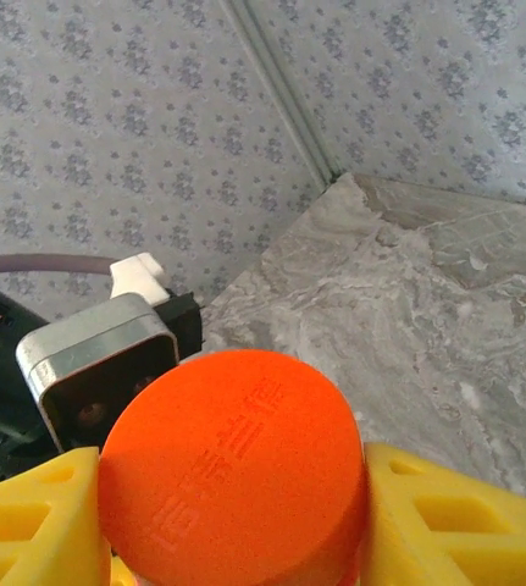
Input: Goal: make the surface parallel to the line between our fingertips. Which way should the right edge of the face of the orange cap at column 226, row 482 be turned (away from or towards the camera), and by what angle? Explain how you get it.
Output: Normal (right, down, forward): (-0.06, -0.71, -0.71)
Line between the fingertips: (1.00, -0.02, 0.07)
Result: Turn it away from the camera by 6 degrees.
